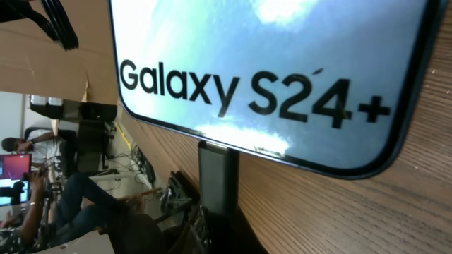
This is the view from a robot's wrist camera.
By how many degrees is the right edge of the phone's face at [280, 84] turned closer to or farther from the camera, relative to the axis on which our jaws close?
Closer to the camera by 32°
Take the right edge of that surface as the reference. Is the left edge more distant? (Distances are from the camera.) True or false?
True
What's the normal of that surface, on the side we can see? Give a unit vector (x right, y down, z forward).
(-0.53, 0.24, -0.81)
